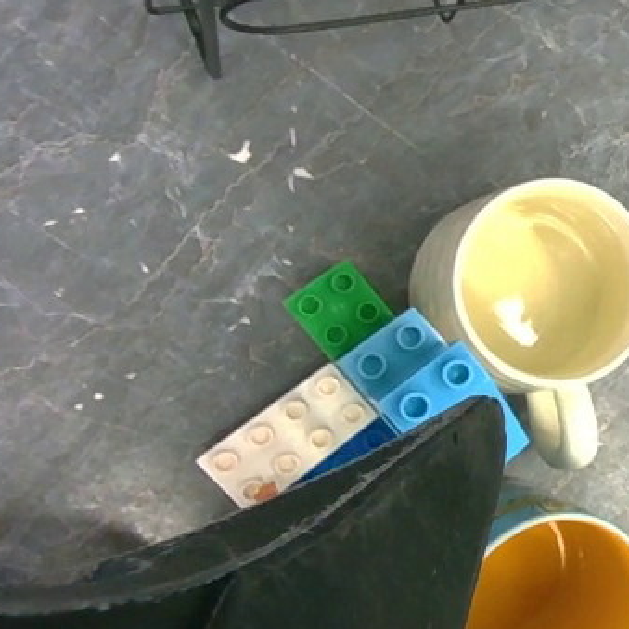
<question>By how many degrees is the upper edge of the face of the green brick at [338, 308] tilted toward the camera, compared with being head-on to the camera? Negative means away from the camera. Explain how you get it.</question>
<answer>Normal (right, down, forward): [-0.01, -0.07, -1.00]
Result: -4</answer>
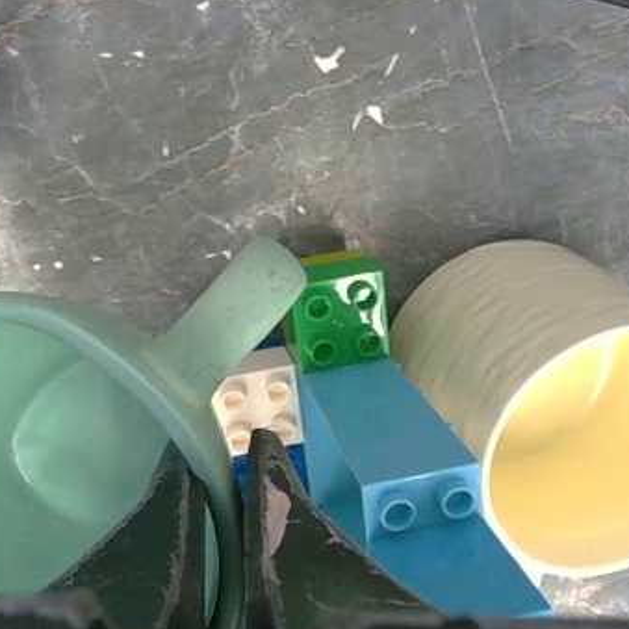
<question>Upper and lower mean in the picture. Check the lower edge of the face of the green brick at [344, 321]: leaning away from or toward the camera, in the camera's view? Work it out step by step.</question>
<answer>Normal (right, down, forward): [0.23, 0.29, -0.93]
Result: Away</answer>
